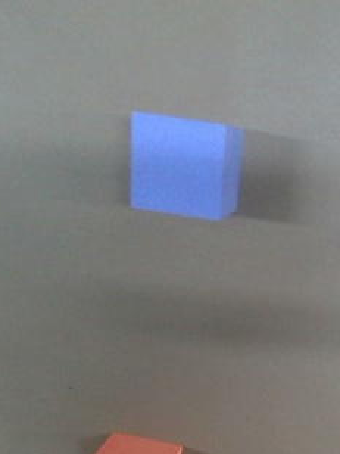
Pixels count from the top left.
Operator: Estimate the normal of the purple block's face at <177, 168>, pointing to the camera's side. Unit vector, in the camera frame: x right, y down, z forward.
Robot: [-0.29, 0.16, -0.94]
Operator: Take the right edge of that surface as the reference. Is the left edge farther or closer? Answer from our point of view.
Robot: farther
